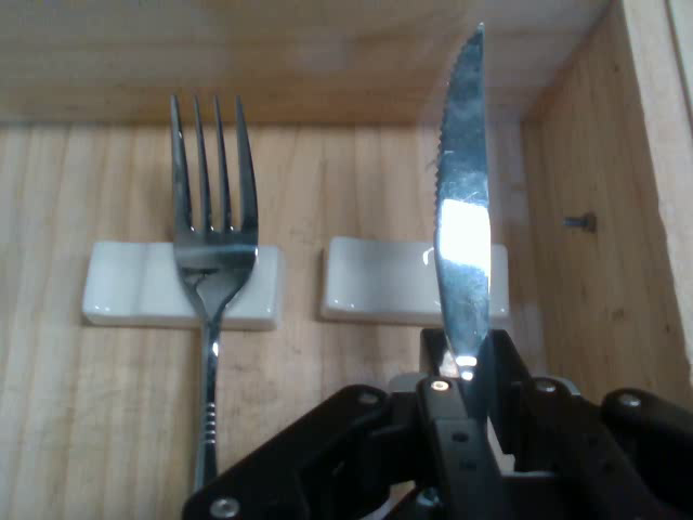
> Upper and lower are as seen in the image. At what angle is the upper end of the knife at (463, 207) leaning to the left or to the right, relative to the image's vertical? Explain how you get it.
Ends: upper (462, 25); lower (465, 380)
Result: 1 degree to the left
